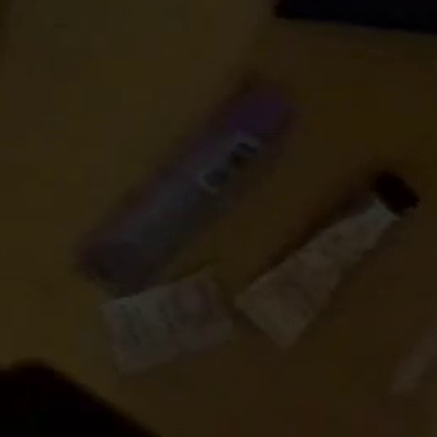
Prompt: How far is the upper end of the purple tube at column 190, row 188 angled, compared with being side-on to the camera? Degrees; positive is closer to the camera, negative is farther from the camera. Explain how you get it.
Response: Ends: upper column 283, row 90; lower column 98, row 287
Axis, lower to upper (right, down, forward): x=0.68, y=-0.71, z=-0.19
Result: 11

